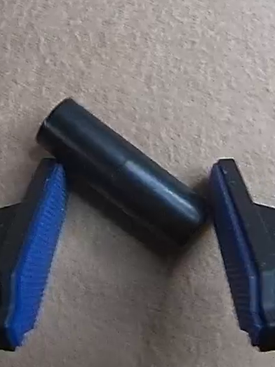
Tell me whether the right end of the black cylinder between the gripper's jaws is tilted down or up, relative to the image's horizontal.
down
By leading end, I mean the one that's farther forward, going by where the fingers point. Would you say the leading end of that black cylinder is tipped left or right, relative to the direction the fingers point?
left
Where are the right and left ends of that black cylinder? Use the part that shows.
(197, 236) and (46, 116)
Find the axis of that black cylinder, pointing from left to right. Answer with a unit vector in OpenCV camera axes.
(0.78, 0.62, 0.03)
